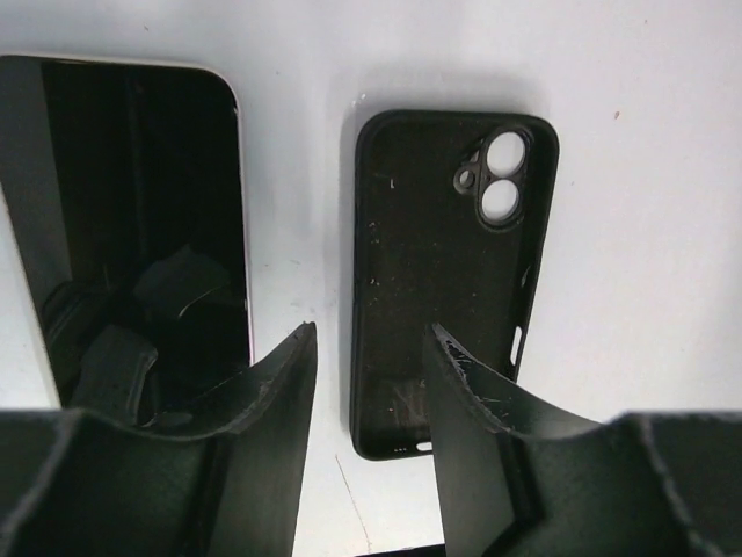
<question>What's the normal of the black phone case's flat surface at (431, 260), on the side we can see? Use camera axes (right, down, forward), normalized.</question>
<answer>(0.22, 0.38, -0.90)</answer>
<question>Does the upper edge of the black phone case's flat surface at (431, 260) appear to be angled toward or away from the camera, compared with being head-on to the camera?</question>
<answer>Toward</answer>
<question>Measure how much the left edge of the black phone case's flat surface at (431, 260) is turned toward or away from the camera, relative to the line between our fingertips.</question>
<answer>13° toward</answer>
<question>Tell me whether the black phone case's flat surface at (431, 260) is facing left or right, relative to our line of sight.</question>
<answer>Right</answer>
